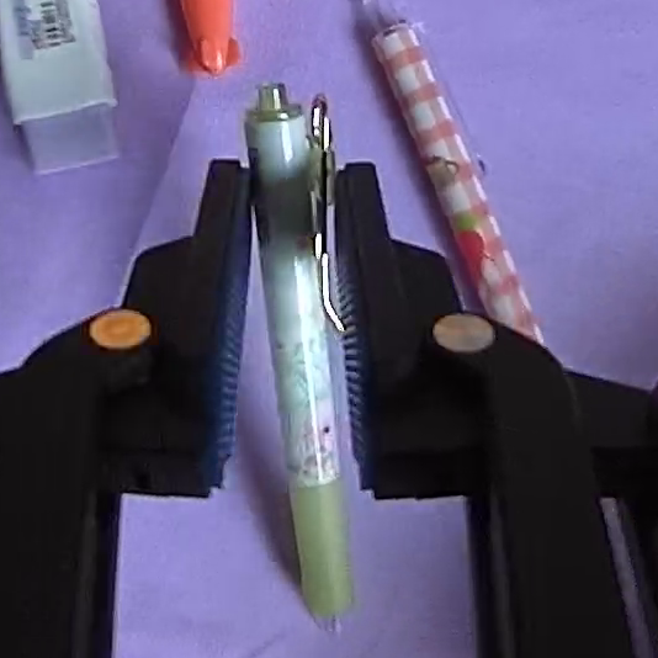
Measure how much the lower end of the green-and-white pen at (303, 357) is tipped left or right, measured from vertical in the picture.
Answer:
Right by 6 degrees.
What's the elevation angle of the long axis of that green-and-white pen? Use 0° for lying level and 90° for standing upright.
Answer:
22 degrees.
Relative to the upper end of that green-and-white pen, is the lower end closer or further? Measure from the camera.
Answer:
Further.
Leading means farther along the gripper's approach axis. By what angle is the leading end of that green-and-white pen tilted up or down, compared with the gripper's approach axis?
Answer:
Up by 75 degrees.
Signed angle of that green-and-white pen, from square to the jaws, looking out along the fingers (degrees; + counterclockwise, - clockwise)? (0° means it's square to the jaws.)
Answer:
5
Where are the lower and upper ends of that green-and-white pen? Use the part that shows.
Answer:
(331, 625) and (277, 83)
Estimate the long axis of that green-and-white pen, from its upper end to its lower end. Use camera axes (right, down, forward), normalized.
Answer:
[0.08, 0.90, 0.43]
